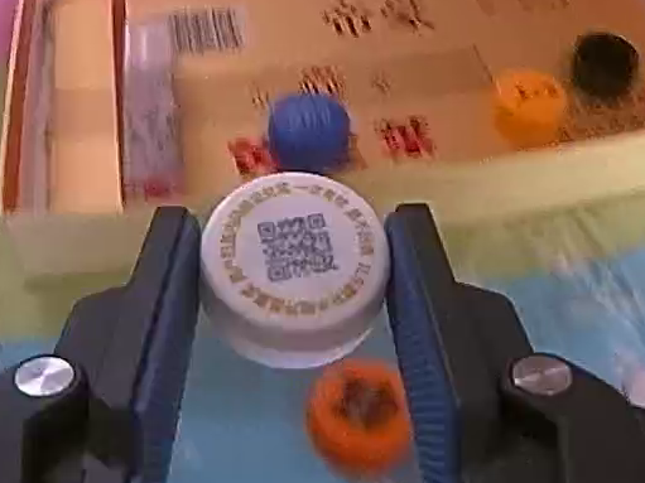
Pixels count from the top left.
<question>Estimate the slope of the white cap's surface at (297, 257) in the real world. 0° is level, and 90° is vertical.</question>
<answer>6 degrees.</answer>
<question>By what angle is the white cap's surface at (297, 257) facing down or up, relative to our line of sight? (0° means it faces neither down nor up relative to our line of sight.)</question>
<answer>31 degrees up.</answer>
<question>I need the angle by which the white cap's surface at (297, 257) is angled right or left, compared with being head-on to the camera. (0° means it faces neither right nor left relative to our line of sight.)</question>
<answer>0 degrees.</answer>
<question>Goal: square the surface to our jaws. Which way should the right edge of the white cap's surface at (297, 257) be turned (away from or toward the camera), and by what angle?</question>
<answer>Turn it 1 degree away from the camera.</answer>
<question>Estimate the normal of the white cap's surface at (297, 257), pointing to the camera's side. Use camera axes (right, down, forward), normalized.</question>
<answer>x=0.03, y=-0.53, z=-0.85</answer>
